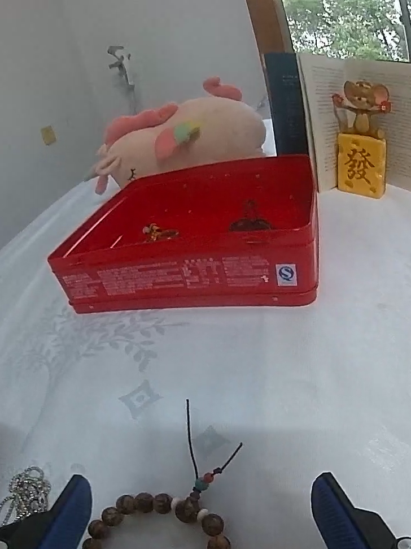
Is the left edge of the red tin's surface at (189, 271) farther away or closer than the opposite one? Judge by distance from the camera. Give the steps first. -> Normal (right, down, forward): [-0.25, 0.53, -0.81]
Result: Farther away.
